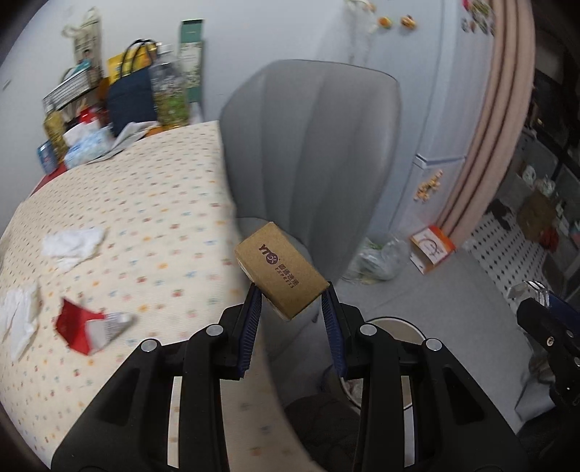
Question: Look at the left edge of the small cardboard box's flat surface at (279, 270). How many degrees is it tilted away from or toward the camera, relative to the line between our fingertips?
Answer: Toward by 2 degrees

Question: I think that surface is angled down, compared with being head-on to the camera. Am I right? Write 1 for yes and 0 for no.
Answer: 0

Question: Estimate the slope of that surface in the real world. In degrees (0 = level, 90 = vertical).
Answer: 18 degrees

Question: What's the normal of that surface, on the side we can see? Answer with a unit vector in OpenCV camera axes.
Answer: [0.05, -0.42, -0.90]

